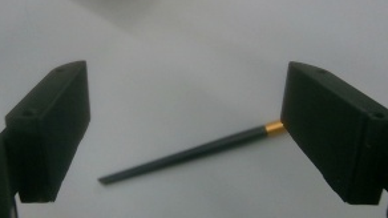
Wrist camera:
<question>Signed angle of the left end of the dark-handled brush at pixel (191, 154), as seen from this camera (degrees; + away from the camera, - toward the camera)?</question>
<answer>0</answer>
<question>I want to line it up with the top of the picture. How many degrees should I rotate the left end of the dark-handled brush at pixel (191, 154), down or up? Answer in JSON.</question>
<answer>{"turn": "up", "degrees": 17}</answer>
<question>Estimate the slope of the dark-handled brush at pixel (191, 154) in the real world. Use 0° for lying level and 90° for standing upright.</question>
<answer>2°.</answer>
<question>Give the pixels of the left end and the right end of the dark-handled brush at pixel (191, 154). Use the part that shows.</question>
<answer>(99, 182) and (283, 125)</answer>
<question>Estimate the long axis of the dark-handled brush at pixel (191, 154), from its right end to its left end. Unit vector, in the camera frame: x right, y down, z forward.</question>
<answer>x=-0.95, y=0.30, z=-0.06</answer>
